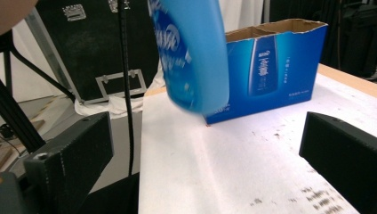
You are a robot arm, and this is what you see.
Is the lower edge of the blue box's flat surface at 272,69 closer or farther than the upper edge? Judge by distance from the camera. Farther
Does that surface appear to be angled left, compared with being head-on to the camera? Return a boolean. False
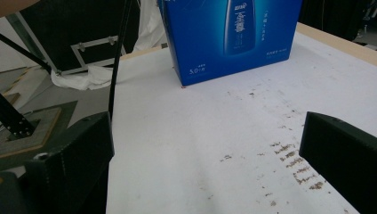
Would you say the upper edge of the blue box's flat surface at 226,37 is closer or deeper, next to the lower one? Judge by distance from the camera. Closer
